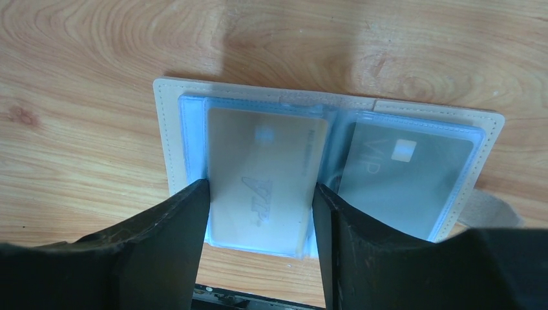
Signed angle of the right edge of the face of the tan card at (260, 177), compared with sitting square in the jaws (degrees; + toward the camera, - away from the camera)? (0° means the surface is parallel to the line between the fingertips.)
5
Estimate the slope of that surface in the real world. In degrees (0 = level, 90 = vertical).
1°
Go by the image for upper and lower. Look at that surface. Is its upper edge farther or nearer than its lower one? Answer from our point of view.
Nearer
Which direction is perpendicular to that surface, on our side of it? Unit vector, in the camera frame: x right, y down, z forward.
(-0.08, 0.46, -0.88)
